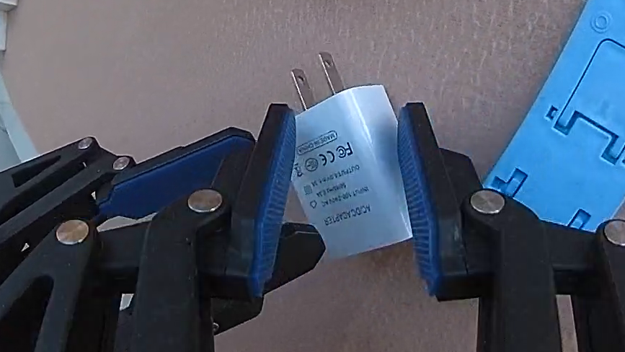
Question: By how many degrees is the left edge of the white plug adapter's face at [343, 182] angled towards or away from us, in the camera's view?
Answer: Away from us by 31 deg

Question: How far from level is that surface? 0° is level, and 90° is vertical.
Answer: 6 deg

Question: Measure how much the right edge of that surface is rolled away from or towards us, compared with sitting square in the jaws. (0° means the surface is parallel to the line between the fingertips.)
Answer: Towards us by 29 deg

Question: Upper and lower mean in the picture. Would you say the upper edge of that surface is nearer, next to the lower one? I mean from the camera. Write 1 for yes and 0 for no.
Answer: 1

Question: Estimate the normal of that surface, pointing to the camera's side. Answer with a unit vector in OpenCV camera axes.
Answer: [-0.55, 0.26, -0.79]

